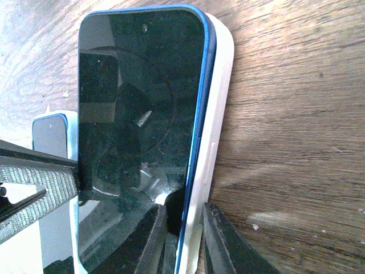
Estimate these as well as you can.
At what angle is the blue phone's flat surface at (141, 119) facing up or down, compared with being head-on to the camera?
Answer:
Down by 4°
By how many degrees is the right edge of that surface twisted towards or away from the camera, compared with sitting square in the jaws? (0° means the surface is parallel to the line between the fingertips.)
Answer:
Towards by 31°
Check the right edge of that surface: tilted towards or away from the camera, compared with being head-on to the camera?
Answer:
Towards
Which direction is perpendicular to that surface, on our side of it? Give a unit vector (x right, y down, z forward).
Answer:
x=-0.53, y=0.11, z=-0.84
